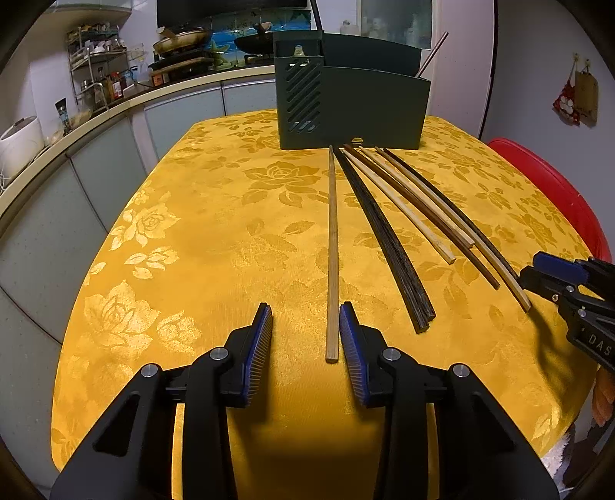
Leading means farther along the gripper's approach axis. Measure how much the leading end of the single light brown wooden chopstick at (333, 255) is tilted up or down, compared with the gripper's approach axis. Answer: up by 31 deg
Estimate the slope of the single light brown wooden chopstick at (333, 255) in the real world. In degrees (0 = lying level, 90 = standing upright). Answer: 1 deg
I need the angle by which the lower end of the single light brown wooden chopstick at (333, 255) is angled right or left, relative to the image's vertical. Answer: 0 deg
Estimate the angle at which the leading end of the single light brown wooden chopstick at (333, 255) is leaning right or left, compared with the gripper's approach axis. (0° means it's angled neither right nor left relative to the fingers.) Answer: right by 6 deg
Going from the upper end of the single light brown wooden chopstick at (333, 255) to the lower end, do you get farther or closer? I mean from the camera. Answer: closer
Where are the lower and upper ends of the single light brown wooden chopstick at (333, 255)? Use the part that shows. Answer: (331, 363) and (331, 147)
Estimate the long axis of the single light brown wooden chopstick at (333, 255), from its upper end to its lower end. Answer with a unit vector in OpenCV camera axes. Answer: (-0.07, 0.71, -0.70)
